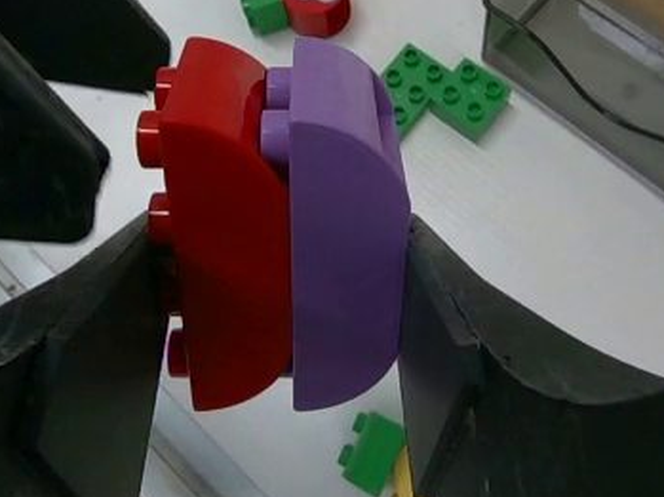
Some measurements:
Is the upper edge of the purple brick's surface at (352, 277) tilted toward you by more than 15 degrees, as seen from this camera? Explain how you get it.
Normal (right, down, forward): x=0.12, y=0.61, z=-0.79
Result: yes

